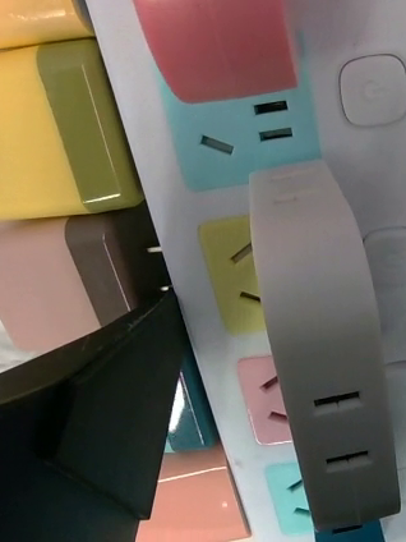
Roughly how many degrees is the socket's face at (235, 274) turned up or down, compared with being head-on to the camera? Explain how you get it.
Normal (right, down, forward): x=-0.25, y=0.41, z=-0.88
Result: 25° down
